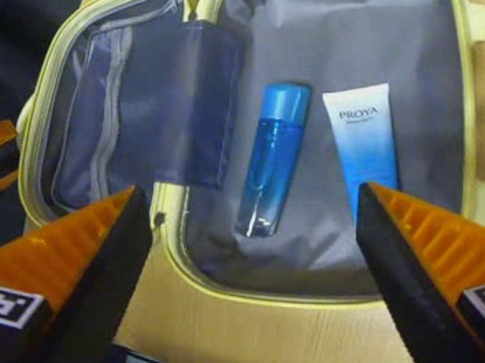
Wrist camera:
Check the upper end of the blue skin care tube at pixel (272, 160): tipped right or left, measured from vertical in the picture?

right

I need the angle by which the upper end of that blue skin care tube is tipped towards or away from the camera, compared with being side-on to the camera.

6 degrees towards the camera

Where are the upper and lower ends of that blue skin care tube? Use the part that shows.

(289, 82) and (254, 237)

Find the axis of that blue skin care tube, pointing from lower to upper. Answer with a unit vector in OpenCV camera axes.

[0.19, -0.97, -0.17]

